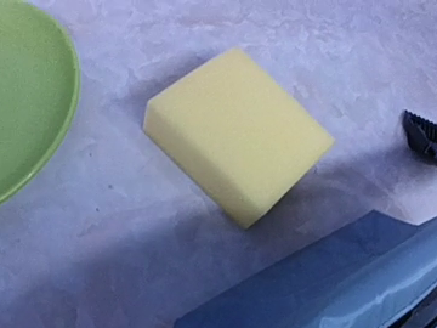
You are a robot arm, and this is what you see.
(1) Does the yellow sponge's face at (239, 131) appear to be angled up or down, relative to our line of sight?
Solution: up
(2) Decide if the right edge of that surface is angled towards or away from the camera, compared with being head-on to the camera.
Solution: away from the camera
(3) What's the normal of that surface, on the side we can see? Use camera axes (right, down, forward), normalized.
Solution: x=0.27, y=-0.43, z=-0.86
